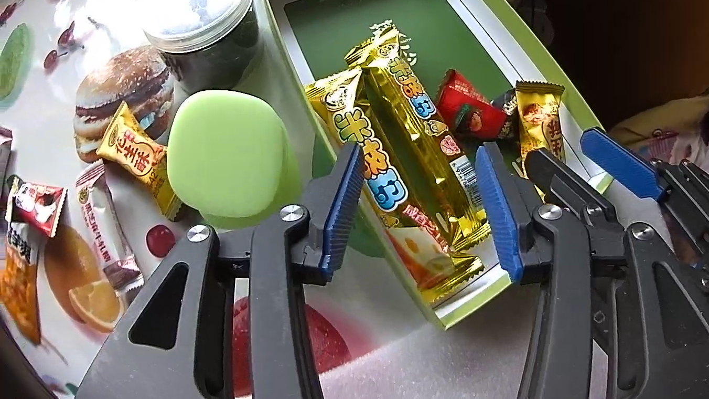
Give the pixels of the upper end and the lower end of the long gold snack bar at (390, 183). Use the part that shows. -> (331, 73) and (457, 288)
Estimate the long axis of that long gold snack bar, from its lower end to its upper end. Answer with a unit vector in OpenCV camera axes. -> x=-0.47, y=-0.88, z=0.09
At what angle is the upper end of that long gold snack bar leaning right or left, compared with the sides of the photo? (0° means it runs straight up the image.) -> 30 degrees left
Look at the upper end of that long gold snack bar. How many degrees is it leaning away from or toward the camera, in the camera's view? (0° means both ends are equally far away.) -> 5 degrees away
